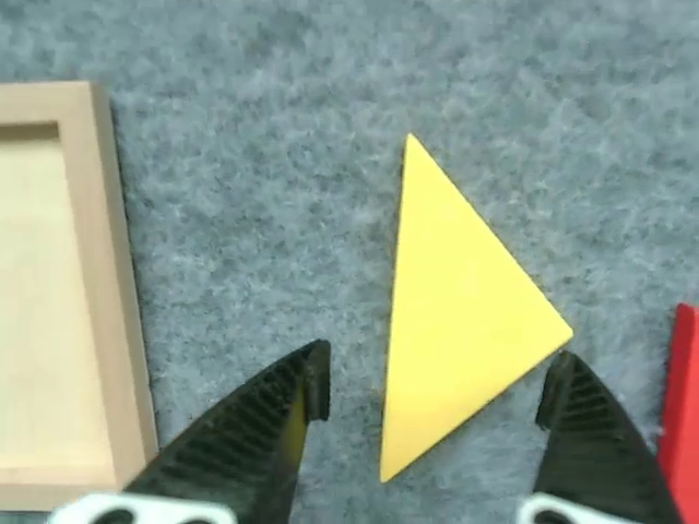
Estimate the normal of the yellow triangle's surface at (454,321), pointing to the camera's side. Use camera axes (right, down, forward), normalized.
[-0.08, 0.15, -0.98]
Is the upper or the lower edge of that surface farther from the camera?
lower
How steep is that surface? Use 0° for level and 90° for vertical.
3 degrees
